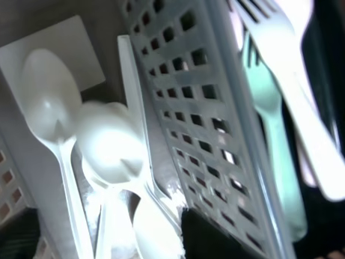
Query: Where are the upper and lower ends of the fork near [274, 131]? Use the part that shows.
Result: [247, 32] and [303, 241]
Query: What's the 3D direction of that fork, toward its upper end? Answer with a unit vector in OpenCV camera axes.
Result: [-0.32, -0.91, -0.26]
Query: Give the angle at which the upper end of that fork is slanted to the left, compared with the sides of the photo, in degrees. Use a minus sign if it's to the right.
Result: 15
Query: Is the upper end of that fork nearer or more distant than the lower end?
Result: nearer
